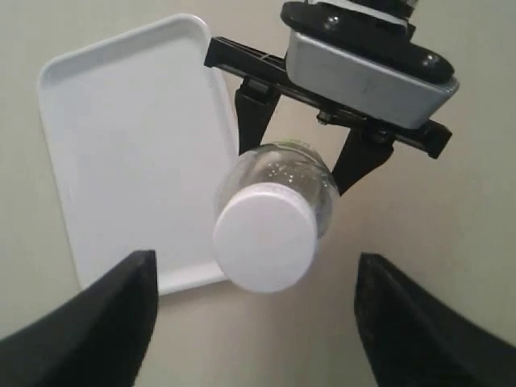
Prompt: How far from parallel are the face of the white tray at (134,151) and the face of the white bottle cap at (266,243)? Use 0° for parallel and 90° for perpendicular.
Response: 2°

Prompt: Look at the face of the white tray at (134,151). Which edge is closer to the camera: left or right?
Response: right

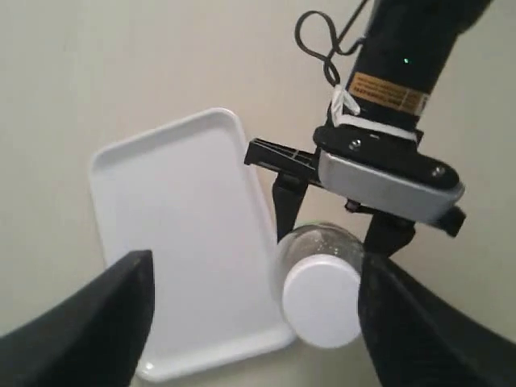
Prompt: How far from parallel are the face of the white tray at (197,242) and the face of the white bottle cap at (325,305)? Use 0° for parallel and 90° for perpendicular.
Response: 5°

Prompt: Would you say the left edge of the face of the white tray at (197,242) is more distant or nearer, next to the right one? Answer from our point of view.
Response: more distant

